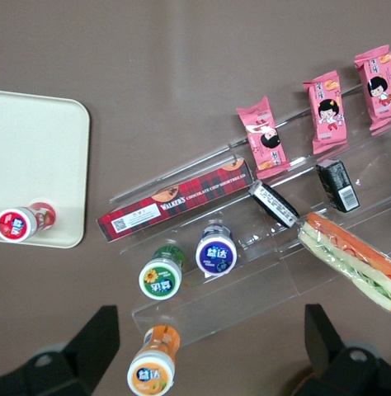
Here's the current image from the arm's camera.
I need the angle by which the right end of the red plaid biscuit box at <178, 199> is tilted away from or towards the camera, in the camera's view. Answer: 12° towards the camera.
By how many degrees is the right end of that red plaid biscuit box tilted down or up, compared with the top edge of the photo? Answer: 23° up.
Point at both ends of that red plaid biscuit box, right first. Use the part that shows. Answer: <249, 169> and <101, 231>
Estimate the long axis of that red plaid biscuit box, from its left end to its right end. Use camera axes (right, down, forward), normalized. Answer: x=0.91, y=-0.38, z=-0.15
